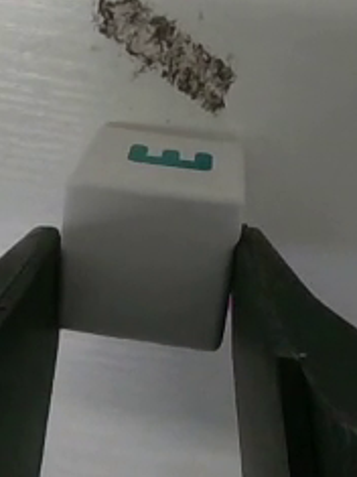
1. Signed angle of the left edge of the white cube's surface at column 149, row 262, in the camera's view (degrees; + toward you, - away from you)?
-6
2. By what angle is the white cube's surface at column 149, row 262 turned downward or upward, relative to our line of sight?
24 degrees downward
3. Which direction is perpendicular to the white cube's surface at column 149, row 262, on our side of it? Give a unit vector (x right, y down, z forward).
(-0.06, 0.38, -0.92)
